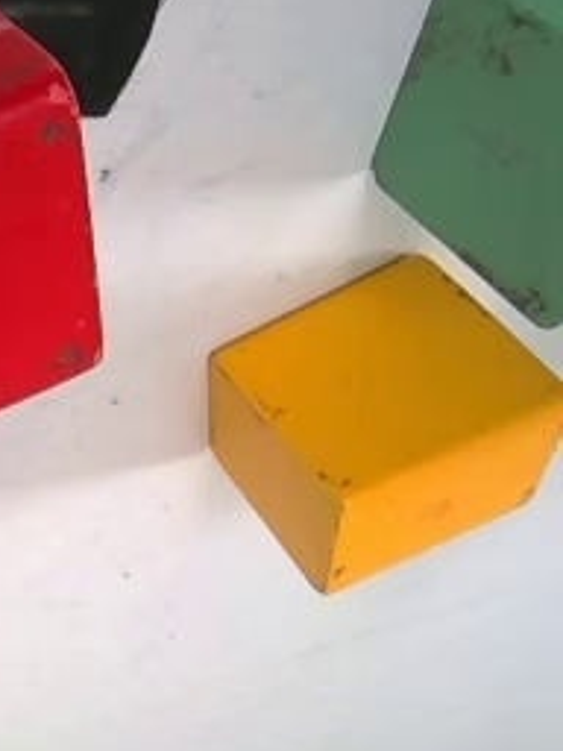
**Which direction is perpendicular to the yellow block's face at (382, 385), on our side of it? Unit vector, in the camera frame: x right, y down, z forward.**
(0.10, -0.57, -0.81)

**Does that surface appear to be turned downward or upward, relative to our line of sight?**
Up.

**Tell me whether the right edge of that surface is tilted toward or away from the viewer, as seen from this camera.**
Away.

